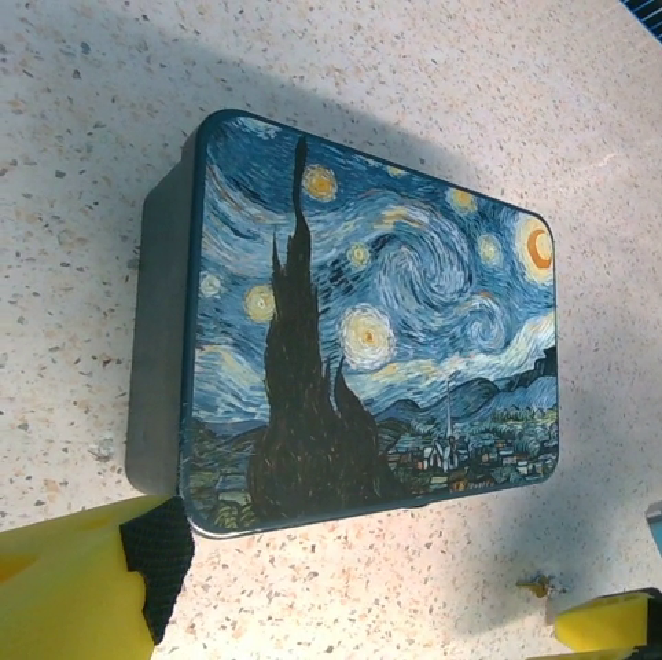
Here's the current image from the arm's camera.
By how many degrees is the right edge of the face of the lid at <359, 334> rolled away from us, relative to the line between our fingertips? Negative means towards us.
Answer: 43
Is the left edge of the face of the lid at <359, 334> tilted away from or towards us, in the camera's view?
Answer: Towards
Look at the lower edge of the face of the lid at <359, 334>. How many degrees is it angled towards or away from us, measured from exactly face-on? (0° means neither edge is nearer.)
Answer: Towards by 5 degrees
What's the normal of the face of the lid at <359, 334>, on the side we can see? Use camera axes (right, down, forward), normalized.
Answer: (0.50, -0.09, -0.86)
